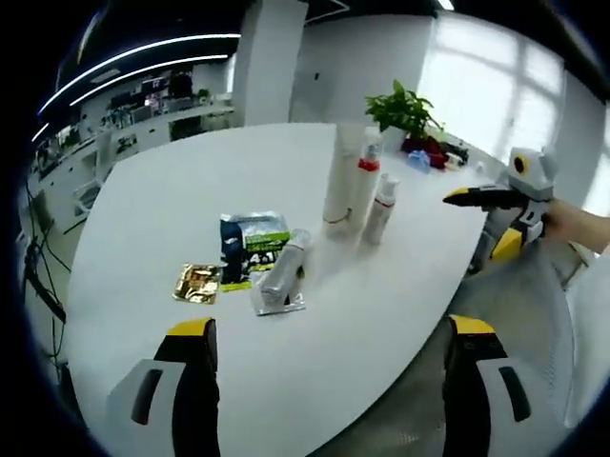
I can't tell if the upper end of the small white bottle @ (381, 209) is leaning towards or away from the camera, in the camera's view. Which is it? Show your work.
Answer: Ends: upper (390, 174); lower (370, 243)
Axis, lower to upper (right, down, forward): (0.06, -0.82, -0.57)
Result: Towards the camera.
